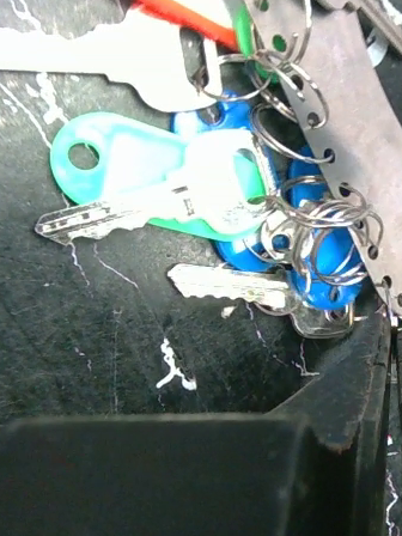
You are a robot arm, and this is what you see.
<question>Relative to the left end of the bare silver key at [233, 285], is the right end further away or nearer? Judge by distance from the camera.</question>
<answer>Further away.</answer>
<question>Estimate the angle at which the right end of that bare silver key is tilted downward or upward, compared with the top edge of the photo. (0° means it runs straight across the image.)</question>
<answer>Down by 6°.</answer>
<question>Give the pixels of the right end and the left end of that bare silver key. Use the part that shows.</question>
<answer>[295, 291] and [167, 278]</answer>
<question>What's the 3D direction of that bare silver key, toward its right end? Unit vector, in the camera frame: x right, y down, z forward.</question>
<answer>[0.97, 0.12, 0.23]</answer>
